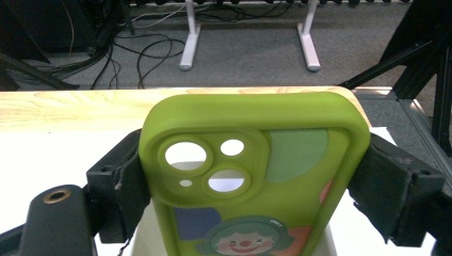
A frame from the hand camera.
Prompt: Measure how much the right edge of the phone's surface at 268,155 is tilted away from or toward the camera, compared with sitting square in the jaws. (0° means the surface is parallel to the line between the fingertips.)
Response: away from the camera by 4°

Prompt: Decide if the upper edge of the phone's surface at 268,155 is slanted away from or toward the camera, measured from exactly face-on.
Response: toward the camera

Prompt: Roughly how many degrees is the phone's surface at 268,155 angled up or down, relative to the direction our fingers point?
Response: down by 15°

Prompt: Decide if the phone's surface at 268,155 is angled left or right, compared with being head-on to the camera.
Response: right

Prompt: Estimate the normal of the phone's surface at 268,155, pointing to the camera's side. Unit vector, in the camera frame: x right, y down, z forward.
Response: x=0.07, y=0.55, z=-0.83

